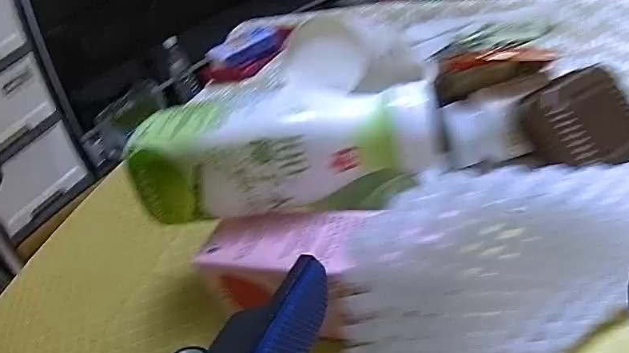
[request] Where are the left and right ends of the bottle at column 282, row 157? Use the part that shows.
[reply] column 126, row 176 and column 440, row 138
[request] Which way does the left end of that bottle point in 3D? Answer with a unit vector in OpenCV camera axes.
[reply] (-0.98, 0.12, 0.15)
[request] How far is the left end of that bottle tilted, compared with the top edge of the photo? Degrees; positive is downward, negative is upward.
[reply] 7
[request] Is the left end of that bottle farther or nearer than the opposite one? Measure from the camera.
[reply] Farther
